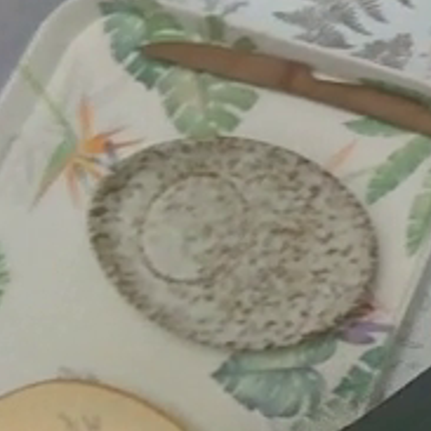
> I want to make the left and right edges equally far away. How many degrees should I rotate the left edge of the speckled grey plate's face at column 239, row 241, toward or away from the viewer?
Turn it toward the viewer by 29 deg.
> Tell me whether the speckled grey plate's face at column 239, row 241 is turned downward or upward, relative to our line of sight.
Up.
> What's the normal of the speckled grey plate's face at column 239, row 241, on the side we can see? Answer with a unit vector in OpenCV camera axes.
x=-0.49, y=-0.29, z=-0.82
